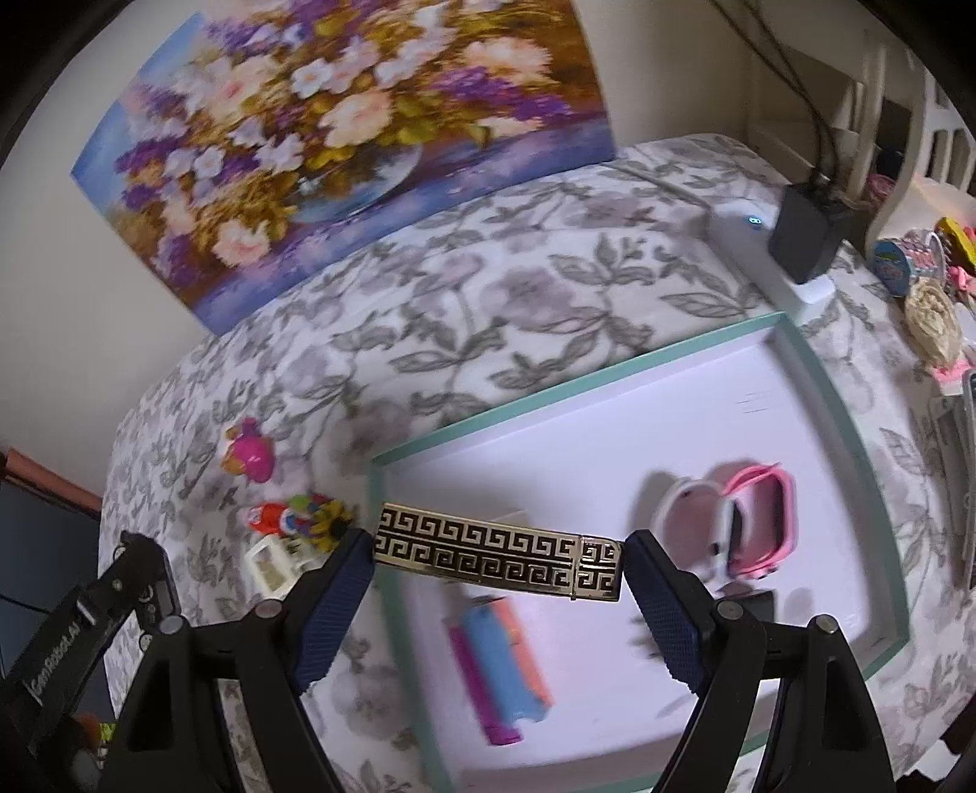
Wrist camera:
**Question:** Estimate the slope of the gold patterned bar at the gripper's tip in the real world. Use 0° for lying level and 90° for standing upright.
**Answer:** 17 degrees

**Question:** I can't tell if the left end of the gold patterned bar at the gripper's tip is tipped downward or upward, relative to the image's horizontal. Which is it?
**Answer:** Upward

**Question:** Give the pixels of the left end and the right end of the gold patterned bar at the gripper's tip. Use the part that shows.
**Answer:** (377, 529) and (622, 573)

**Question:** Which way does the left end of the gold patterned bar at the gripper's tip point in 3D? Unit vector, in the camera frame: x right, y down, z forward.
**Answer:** x=-0.98, y=-0.17, z=0.10

